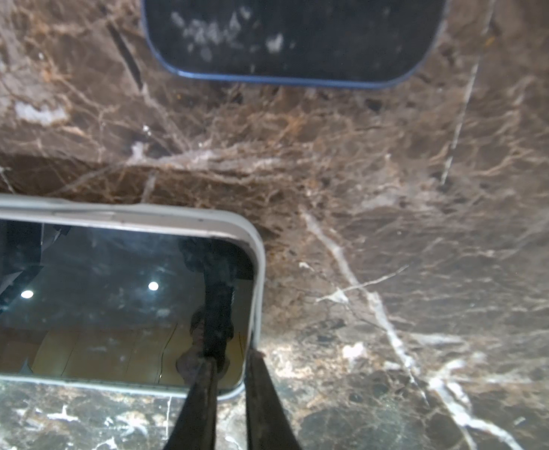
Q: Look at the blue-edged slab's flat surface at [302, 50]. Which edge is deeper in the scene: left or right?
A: Right.
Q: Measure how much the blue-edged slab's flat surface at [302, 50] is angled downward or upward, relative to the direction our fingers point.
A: Up by 7°.
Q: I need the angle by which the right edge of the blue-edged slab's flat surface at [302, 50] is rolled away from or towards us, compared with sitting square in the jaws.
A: Towards by 4°.
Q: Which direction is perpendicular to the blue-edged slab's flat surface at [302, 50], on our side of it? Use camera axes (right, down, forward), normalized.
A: x=0.11, y=0.34, z=-0.94
